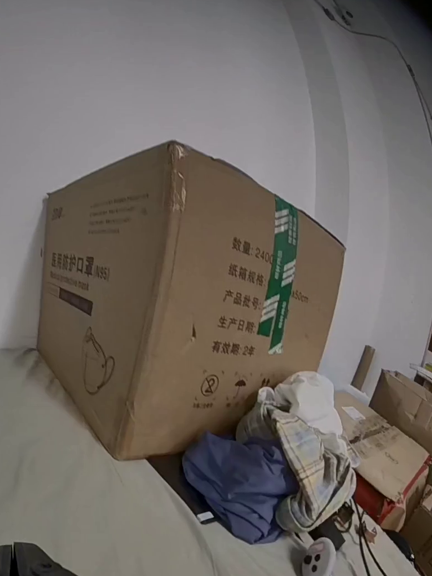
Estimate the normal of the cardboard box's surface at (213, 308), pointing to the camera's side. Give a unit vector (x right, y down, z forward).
[0.66, 0.17, -0.73]
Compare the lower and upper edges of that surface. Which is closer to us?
The upper edge
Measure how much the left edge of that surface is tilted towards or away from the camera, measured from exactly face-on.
42 degrees towards the camera
